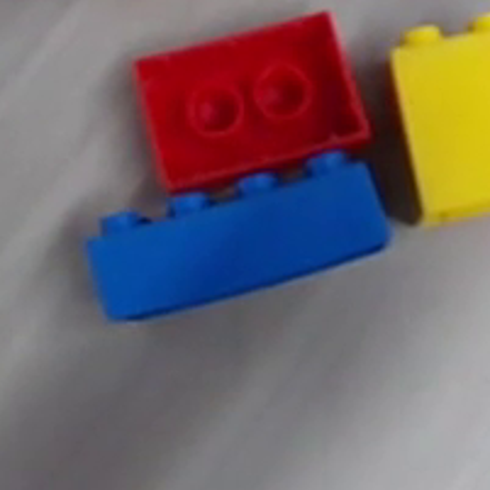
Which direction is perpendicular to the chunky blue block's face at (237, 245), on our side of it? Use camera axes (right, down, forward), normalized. (-0.08, -0.02, -1.00)
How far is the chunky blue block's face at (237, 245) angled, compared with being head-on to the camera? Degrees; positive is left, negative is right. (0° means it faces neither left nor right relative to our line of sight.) 5
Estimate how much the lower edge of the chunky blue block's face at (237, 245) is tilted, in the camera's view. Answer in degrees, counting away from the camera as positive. -1
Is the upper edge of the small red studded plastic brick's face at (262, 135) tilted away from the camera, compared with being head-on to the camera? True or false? True.
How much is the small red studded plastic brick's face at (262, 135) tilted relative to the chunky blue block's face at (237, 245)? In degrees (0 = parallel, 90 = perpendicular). 7 degrees.
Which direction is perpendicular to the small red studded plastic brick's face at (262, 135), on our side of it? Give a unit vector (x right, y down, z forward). (-0.10, -0.14, -0.99)
